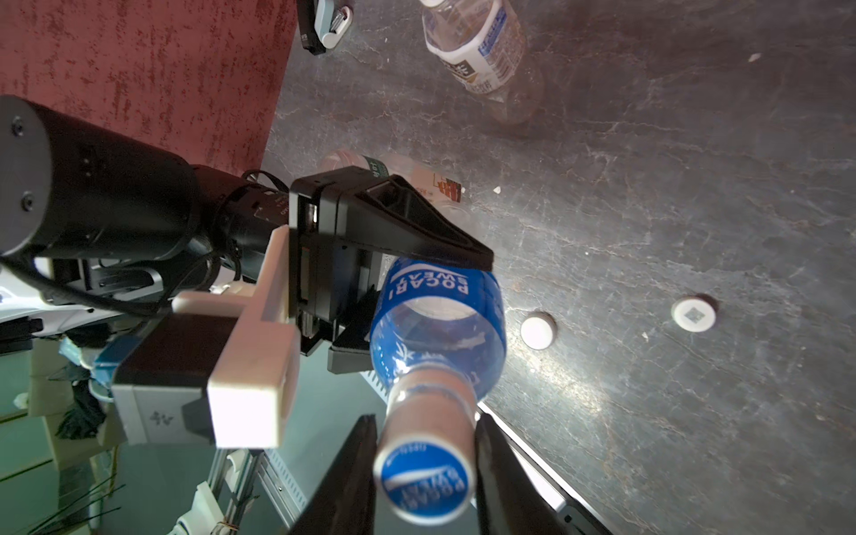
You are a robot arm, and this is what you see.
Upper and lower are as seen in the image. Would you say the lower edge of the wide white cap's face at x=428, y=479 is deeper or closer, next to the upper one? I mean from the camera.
Deeper
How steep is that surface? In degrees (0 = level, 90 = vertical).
27 deg
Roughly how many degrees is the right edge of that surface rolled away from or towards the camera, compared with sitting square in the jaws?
Towards by 5 deg
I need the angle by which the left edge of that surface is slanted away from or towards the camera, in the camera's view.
Away by 6 deg
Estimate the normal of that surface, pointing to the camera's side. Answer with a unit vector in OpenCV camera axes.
x=-0.08, y=0.16, z=-0.98
